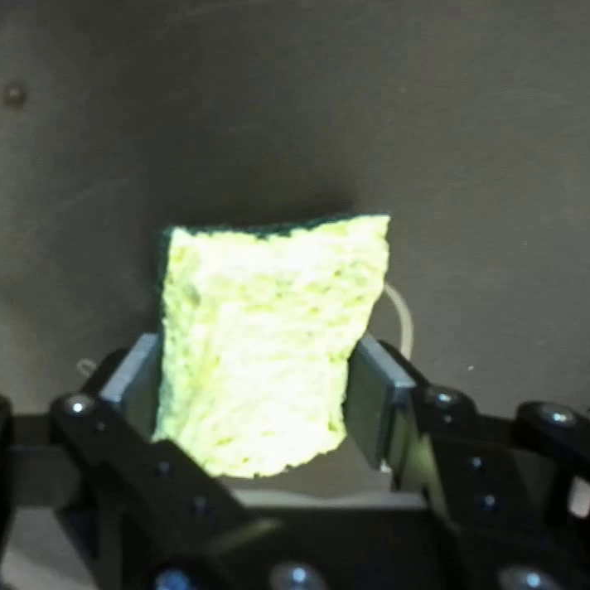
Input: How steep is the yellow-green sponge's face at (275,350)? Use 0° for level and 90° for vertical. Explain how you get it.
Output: Normal (right, down, forward): [0.42, 0.36, -0.83]
Up: [0.30, 0.50, -0.81]
Result: 11°
